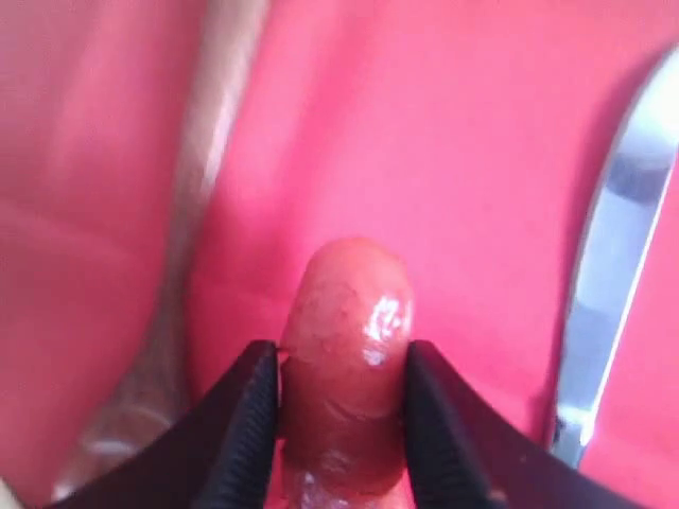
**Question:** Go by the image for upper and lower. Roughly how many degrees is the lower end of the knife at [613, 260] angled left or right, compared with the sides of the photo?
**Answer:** left by 15°

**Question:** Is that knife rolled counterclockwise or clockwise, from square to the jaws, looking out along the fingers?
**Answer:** clockwise

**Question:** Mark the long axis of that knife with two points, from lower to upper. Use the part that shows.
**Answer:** [559, 461] and [670, 47]

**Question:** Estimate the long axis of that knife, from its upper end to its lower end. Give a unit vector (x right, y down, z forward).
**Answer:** x=-0.20, y=0.97, z=0.15

